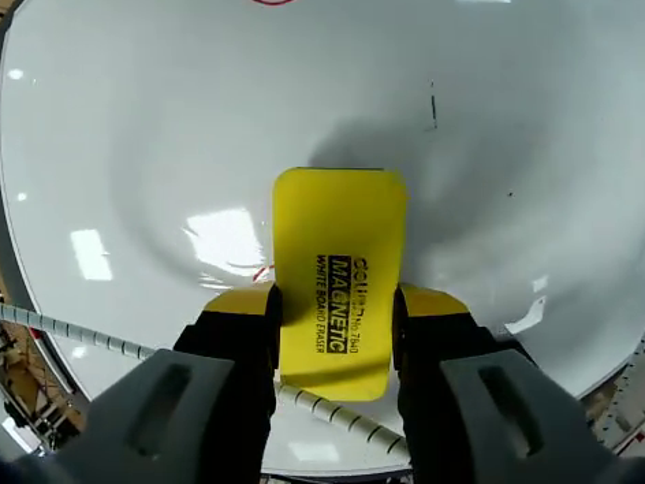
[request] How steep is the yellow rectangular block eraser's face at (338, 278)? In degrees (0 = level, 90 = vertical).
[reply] 8 degrees.
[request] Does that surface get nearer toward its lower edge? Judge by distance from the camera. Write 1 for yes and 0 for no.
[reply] 0
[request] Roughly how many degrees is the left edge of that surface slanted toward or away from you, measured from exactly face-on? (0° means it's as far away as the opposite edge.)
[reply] Away from me by 1 degree.
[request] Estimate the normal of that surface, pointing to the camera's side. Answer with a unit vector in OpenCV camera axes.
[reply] x=-0.08, y=0.19, z=-0.98
